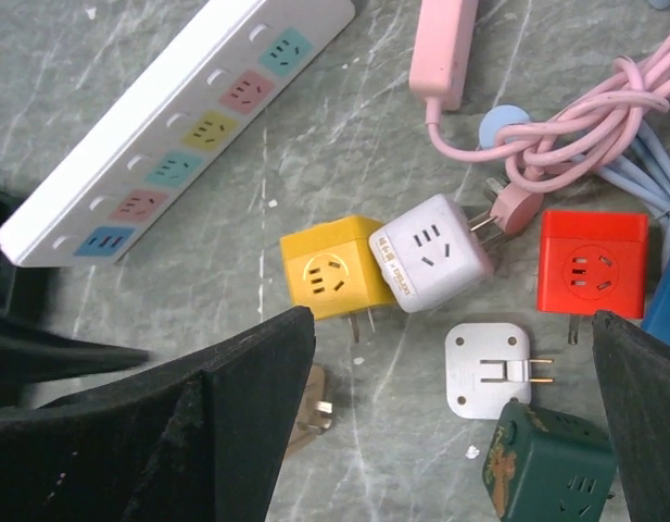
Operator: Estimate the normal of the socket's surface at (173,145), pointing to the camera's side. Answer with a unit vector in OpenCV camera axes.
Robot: x=0.59, y=0.75, z=-0.29
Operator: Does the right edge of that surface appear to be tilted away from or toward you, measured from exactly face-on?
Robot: away
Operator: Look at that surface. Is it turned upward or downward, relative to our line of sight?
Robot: down
